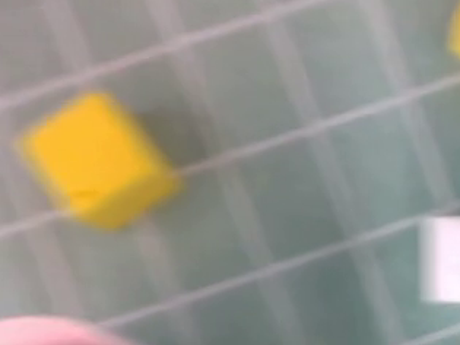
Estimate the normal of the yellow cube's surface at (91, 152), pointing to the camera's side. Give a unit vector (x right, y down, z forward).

x=-0.13, y=-0.12, z=-0.98

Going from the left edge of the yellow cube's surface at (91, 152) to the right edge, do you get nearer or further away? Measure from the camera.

nearer

